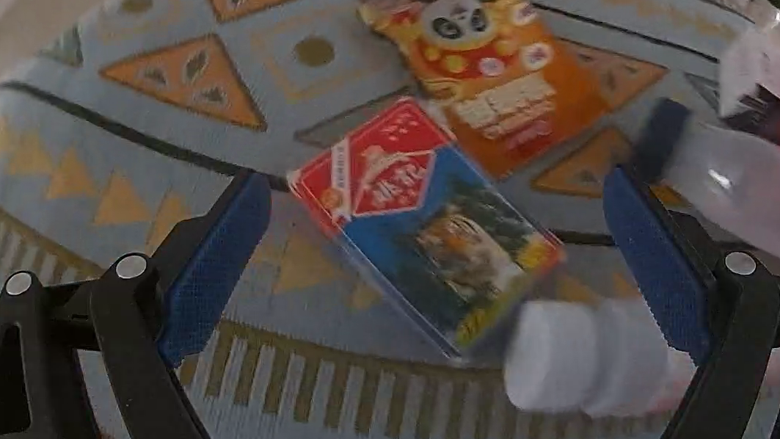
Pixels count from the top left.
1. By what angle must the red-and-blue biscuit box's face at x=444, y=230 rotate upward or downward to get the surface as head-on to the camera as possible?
turn it downward by 12 degrees
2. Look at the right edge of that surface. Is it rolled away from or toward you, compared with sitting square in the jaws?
away from me
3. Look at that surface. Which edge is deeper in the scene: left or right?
the right edge
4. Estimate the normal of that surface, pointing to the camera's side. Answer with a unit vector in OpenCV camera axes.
(0.09, -0.22, -0.97)
